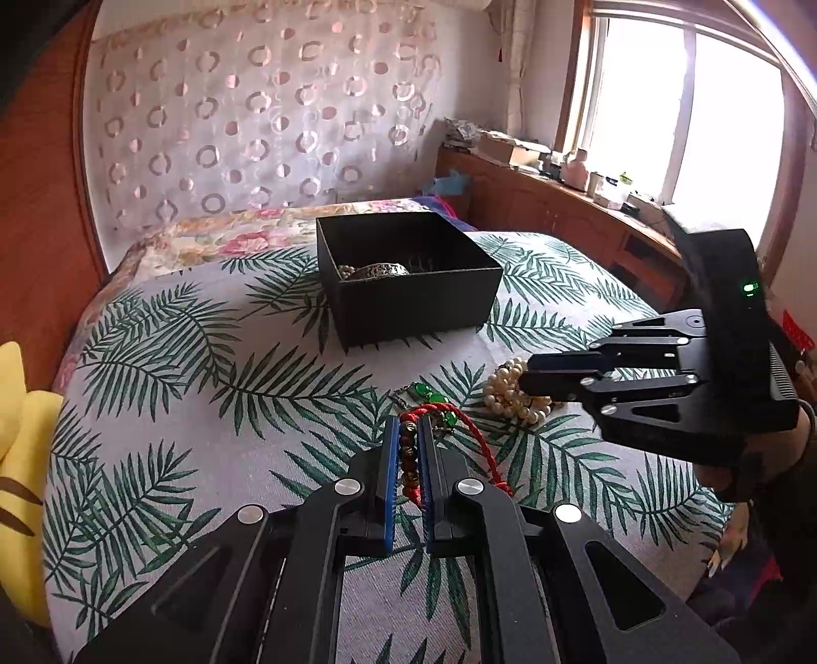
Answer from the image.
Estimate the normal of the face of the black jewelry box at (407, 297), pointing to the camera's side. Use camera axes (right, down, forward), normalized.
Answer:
[0.36, 0.64, -0.68]
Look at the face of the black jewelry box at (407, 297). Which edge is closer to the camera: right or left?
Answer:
The left edge
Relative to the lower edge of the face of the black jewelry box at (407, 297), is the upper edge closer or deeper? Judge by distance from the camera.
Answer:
Closer
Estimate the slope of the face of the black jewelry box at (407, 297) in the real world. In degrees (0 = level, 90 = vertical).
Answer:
89 deg
